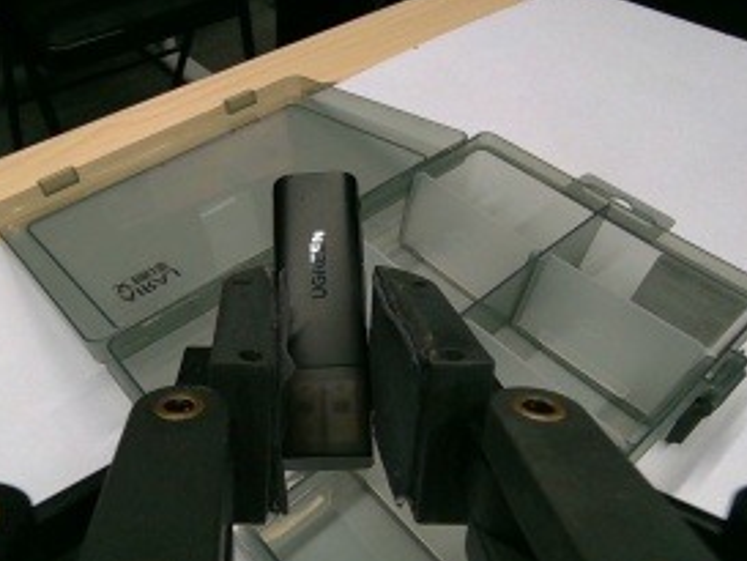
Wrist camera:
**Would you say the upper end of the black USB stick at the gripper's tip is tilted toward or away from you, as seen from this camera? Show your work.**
Ends: upper (310, 174); lower (334, 467)
Axis, lower to upper (right, down, forward): (-0.11, -0.91, 0.40)
Result: Away.

